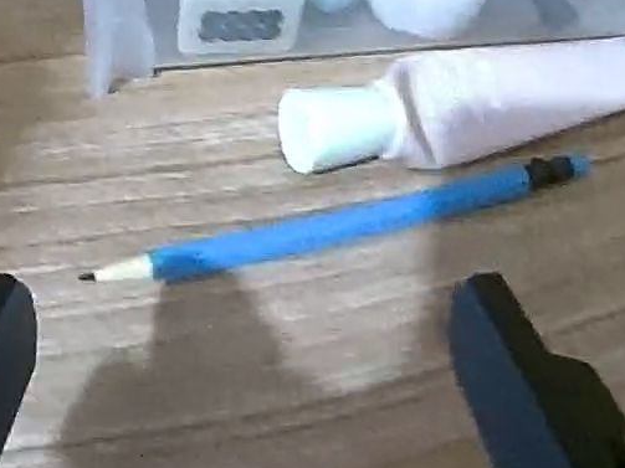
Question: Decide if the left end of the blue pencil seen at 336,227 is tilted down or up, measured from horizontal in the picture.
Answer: Down

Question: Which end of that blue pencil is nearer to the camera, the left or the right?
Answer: Left

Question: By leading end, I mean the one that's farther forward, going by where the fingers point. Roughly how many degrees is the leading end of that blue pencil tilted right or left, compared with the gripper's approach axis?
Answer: 74° right

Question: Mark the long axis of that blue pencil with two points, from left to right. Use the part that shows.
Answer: 80,280 and 588,161

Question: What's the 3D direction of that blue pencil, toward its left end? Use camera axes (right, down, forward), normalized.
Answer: (-0.93, 0.21, -0.31)

